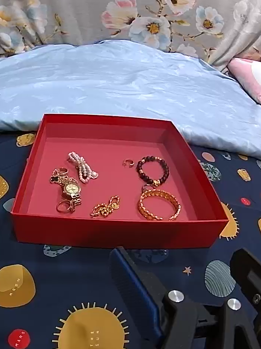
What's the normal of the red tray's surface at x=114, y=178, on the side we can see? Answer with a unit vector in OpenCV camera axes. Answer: (0.18, -0.78, -0.60)
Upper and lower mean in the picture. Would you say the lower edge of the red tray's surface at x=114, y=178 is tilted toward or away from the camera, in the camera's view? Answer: toward
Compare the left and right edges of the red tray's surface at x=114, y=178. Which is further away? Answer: right
